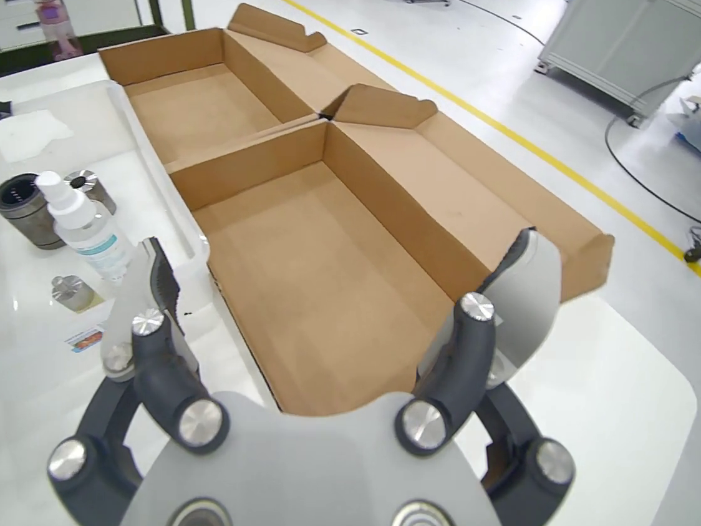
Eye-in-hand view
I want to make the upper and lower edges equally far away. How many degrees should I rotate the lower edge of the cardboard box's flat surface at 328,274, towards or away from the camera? Turn it away from the camera by 26°.
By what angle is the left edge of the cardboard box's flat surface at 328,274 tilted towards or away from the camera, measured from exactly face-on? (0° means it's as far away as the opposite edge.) Towards by 7°.
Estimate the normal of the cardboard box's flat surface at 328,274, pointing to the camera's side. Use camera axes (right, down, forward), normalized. (0.18, -0.48, -0.86)
